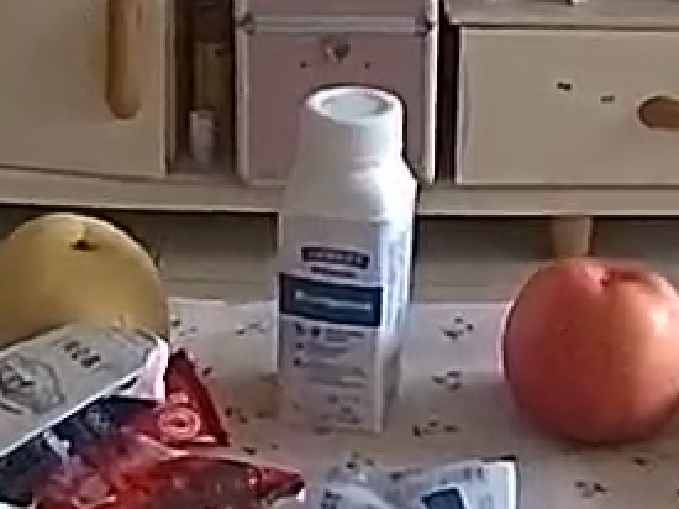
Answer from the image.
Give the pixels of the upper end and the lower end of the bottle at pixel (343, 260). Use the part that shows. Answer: (354, 86) and (333, 432)
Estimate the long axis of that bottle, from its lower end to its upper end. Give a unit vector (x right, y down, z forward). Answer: (0.06, -0.93, -0.36)
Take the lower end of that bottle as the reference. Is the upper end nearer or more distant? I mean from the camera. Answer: nearer
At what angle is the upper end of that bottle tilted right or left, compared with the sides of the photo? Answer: right by 3°
